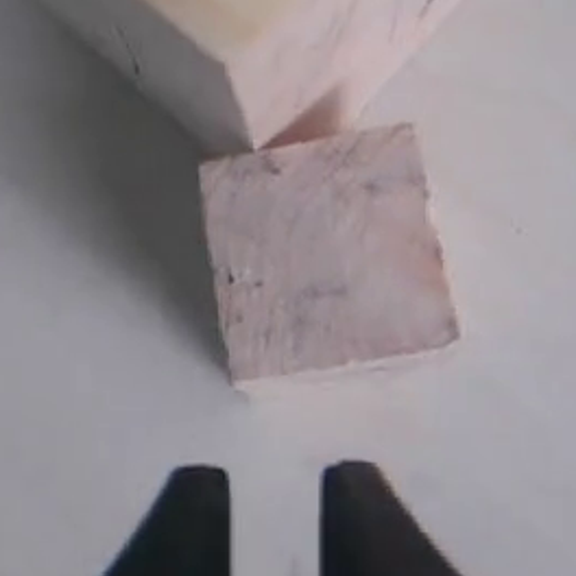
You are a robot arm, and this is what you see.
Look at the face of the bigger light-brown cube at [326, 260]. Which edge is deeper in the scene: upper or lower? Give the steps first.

Normal (right, down, forward): [-0.10, -0.17, -0.98]
Result: the upper edge

